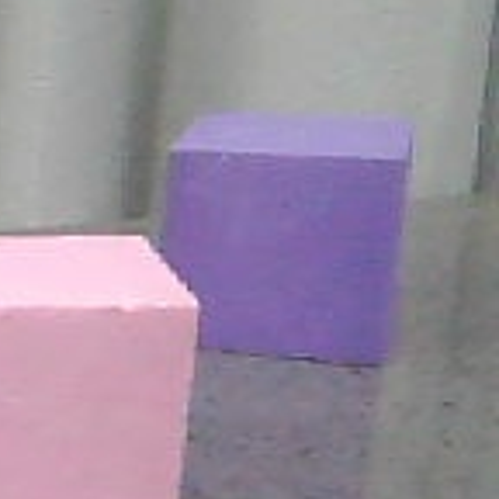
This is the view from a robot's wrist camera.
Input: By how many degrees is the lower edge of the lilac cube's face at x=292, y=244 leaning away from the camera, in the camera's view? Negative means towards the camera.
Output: 14
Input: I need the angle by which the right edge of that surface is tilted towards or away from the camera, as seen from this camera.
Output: 6° towards the camera
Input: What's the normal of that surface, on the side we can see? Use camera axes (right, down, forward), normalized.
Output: x=-0.12, y=0.25, z=-0.96
